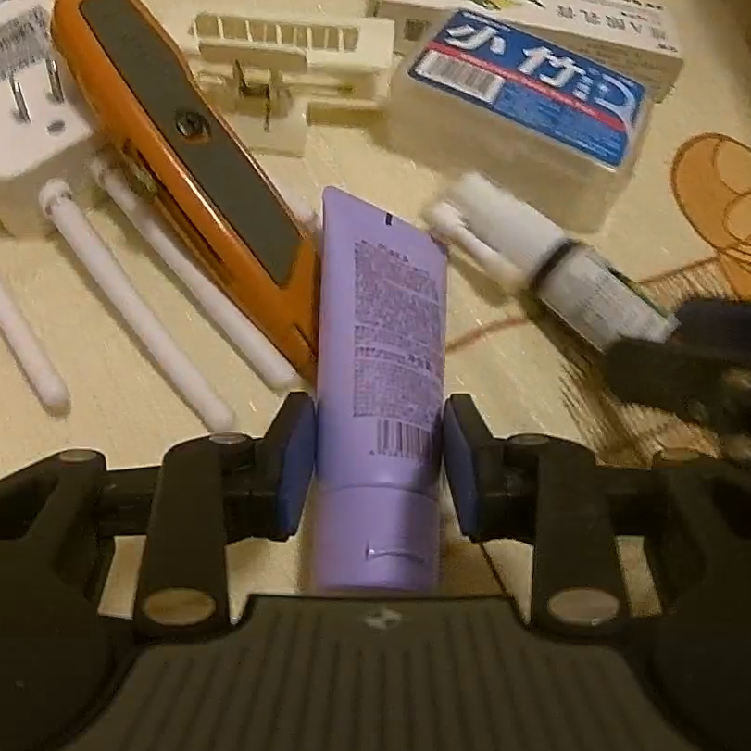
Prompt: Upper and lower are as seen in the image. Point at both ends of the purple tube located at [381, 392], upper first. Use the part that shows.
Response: [386, 187] and [375, 595]

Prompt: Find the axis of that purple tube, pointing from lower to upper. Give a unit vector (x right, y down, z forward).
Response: (0.03, -0.89, 0.46)

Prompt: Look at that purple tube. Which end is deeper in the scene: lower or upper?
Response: Upper

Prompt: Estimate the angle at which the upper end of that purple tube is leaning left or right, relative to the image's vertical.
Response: 2 degrees right

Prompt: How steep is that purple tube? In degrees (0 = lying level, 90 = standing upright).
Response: 3 degrees

